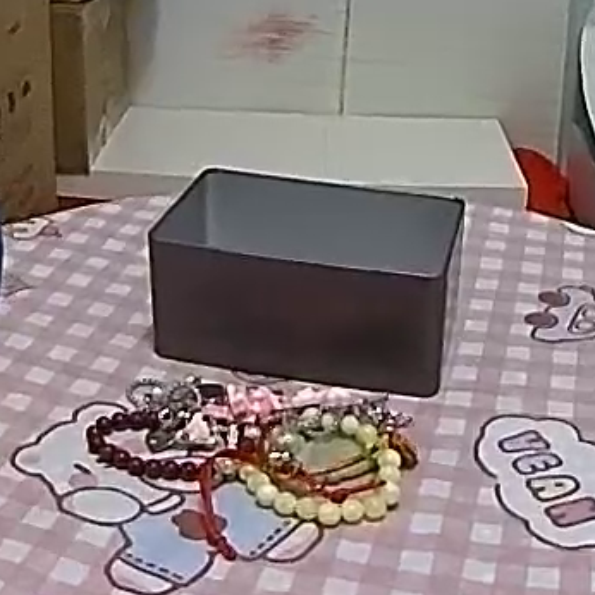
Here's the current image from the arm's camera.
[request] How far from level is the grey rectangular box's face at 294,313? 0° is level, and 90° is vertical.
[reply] 88 degrees
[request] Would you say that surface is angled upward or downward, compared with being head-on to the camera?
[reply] down
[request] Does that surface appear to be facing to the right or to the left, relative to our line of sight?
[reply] left
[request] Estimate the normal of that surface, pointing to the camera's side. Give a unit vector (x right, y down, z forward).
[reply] (-0.23, 0.44, -0.87)
